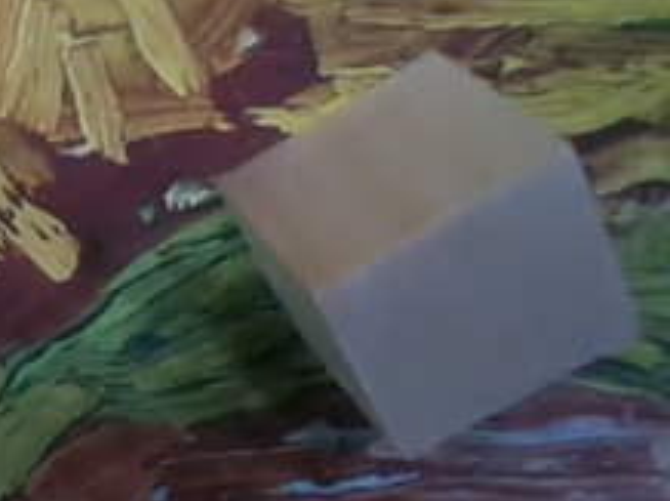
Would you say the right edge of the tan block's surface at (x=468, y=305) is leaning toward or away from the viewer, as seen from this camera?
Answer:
away
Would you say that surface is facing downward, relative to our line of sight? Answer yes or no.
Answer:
yes
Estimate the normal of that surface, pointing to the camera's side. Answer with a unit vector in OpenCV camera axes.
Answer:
[0.42, 0.46, -0.78]
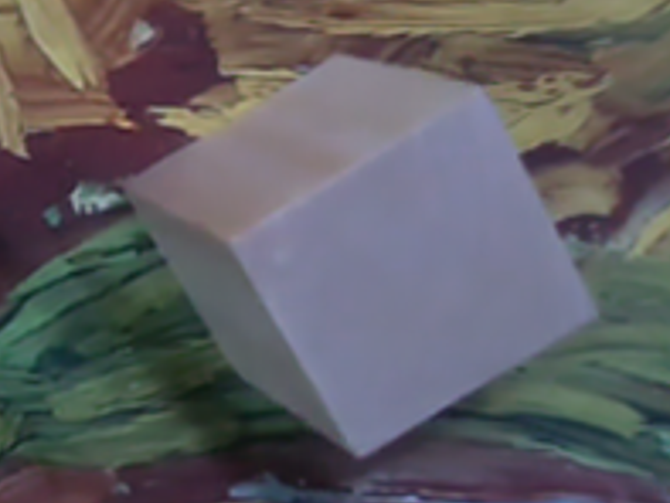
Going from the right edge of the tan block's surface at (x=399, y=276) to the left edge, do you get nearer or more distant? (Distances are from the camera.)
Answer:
nearer
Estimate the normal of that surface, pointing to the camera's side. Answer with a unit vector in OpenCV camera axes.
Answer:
[0.45, 0.23, -0.86]
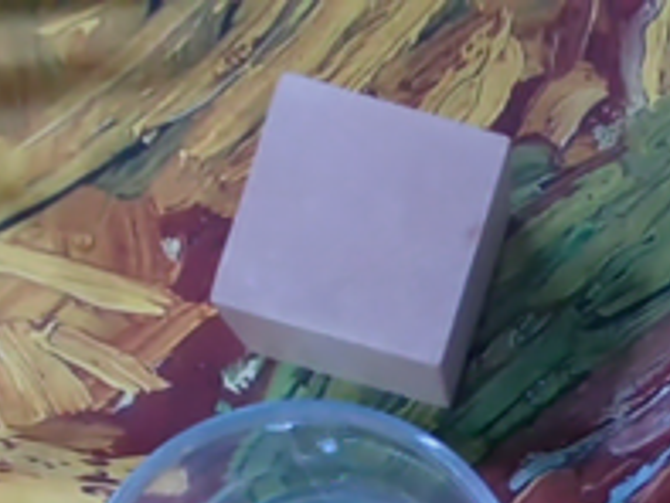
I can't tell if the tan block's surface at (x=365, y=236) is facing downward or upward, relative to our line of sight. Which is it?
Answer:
up
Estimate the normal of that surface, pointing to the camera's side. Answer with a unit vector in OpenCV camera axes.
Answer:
[-0.11, -0.26, -0.96]
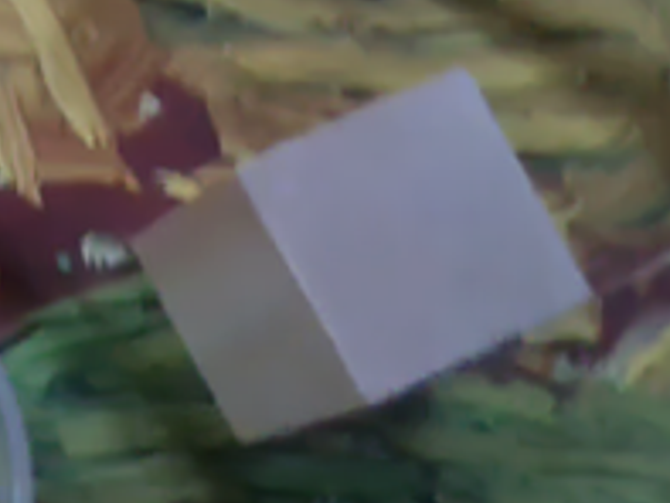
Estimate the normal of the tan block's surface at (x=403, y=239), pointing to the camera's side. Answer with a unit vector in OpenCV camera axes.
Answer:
[0.46, -0.26, -0.85]
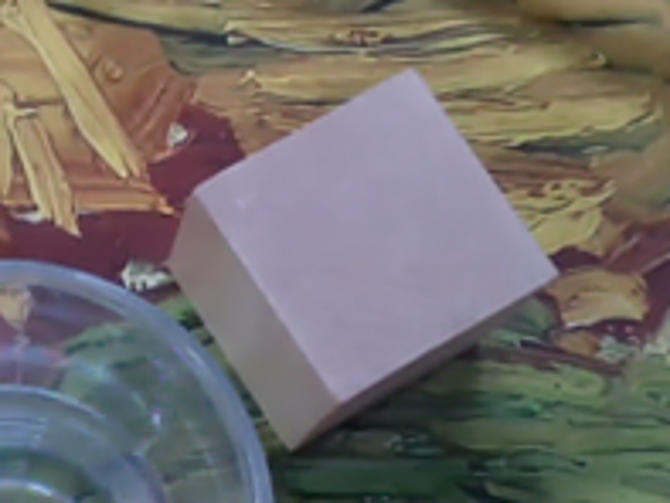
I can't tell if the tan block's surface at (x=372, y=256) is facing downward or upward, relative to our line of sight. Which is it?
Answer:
up
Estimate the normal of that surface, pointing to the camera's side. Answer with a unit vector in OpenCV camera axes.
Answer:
[0.20, -0.32, -0.93]
